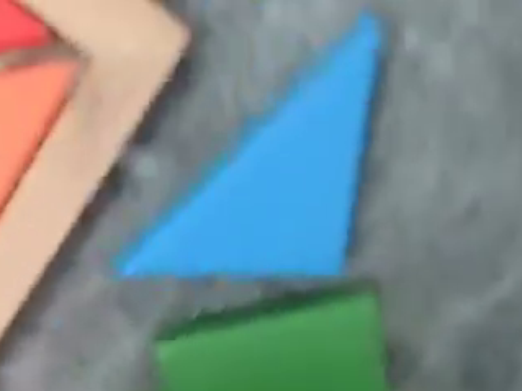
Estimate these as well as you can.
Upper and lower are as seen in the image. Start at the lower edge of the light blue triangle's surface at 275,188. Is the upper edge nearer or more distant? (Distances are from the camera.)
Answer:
nearer
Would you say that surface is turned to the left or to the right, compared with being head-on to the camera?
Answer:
right
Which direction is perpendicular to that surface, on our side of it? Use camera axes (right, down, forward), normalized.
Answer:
(0.14, 0.20, -0.97)
